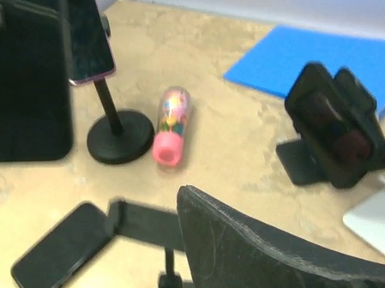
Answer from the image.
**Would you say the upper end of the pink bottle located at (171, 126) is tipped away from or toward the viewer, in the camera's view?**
Away from the viewer.

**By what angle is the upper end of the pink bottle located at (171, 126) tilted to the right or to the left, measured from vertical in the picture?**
To the right by 9 degrees.

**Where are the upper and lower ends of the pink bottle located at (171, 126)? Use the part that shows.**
(177, 86) and (165, 166)

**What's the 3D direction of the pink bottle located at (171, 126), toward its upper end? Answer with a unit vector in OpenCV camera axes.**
[0.09, -0.81, 0.58]

